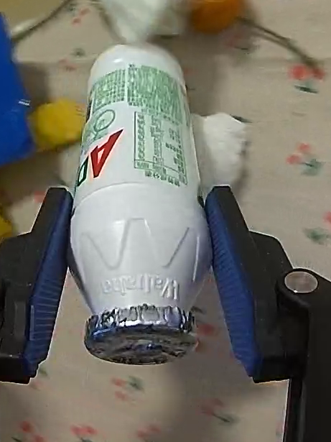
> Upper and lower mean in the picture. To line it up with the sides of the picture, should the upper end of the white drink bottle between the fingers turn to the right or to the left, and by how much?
turn it left by 1 deg
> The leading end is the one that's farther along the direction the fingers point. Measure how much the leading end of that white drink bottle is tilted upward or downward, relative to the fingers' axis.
up by 24 deg
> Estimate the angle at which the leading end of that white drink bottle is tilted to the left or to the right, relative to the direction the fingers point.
right by 1 deg
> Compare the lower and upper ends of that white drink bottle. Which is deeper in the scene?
upper
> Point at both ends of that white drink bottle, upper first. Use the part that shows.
(145, 44) and (138, 364)
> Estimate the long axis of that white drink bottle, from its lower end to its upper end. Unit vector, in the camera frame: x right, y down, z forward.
[-0.02, -0.83, 0.56]
